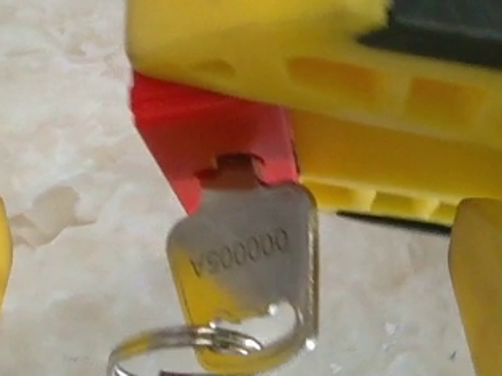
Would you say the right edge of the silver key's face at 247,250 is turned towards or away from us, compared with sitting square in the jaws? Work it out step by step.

Normal (right, down, forward): (-0.45, -0.16, -0.88)
Line between the fingertips: (1.00, 0.00, 0.04)
Result: towards

